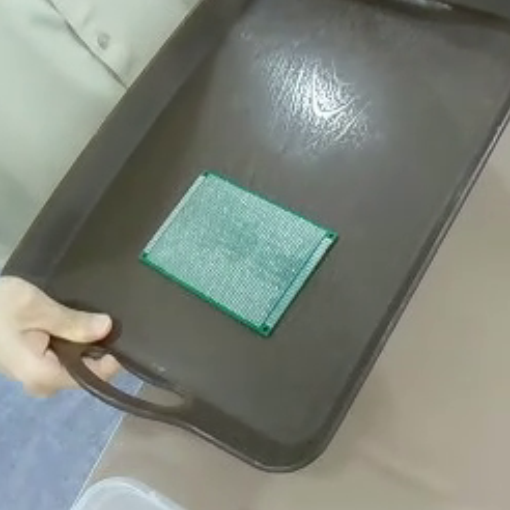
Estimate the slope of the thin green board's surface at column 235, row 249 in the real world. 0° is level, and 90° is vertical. 5°
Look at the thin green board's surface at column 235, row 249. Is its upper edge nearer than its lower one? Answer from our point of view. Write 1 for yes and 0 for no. 0
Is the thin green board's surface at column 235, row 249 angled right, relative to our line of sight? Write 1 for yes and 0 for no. 0
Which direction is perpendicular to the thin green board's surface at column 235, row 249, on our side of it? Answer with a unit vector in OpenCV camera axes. [-0.38, -0.42, -0.82]
